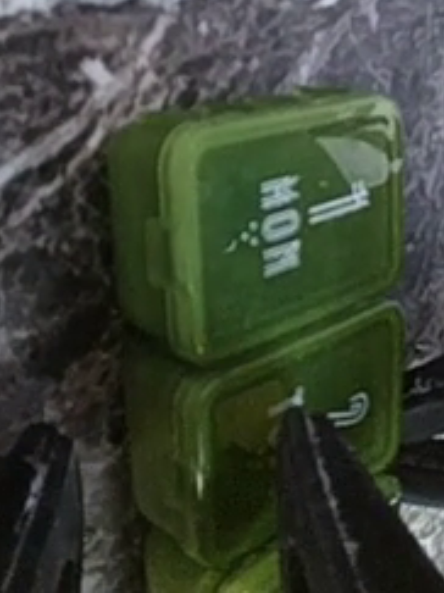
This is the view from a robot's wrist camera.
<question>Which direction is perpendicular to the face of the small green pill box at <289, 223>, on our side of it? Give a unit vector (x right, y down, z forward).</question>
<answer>(0.65, 0.22, -0.72)</answer>
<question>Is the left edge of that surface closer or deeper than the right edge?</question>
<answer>Closer.</answer>
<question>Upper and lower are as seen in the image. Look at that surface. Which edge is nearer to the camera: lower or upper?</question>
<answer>The upper edge.</answer>
